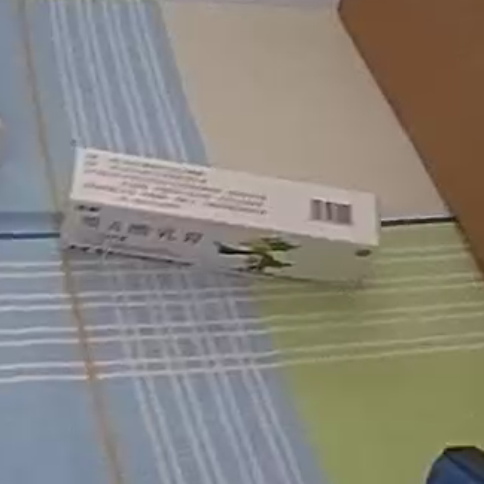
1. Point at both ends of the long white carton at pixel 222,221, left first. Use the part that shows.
64,199 and 378,244
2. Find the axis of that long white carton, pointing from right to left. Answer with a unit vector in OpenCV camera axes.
[-0.97, -0.14, -0.18]
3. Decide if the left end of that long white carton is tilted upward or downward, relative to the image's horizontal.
Up.
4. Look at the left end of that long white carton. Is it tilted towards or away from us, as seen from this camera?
Towards.
